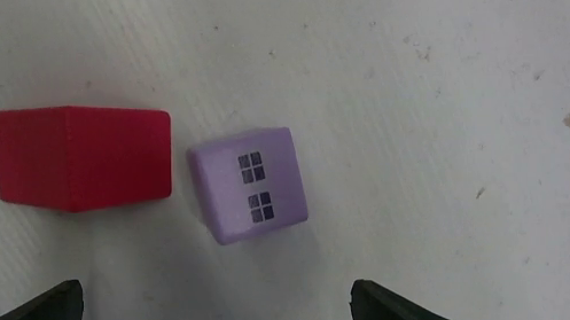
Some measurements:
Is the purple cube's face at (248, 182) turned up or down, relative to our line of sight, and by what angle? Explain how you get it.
Normal (right, down, forward): [0.29, 0.01, -0.96]
Result: 3° down
